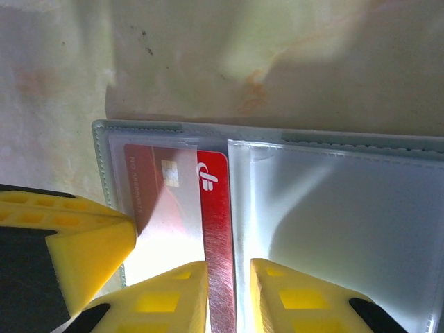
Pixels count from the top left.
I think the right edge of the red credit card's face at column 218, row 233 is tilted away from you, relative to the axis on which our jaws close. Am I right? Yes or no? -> no
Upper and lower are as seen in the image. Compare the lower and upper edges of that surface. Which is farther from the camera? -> the lower edge
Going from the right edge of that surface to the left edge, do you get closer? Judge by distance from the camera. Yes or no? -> no
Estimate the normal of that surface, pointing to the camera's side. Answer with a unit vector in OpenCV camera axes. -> (-0.55, 0.30, -0.78)
